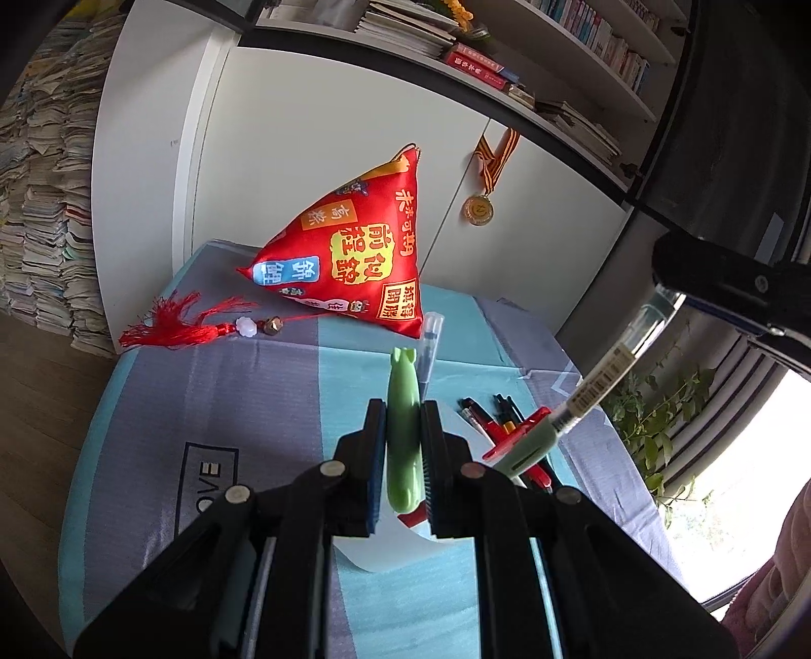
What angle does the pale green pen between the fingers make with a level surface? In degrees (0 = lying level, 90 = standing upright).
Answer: 22 degrees
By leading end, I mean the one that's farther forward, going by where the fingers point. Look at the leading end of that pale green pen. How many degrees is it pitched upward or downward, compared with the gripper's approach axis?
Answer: 46 degrees upward
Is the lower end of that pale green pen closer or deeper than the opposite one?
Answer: closer
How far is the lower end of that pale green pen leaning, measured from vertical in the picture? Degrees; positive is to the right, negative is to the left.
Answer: 0
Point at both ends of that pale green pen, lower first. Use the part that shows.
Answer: <404, 514> and <403, 347>
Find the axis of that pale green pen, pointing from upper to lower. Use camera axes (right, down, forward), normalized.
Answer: [0.00, 0.87, -0.49]
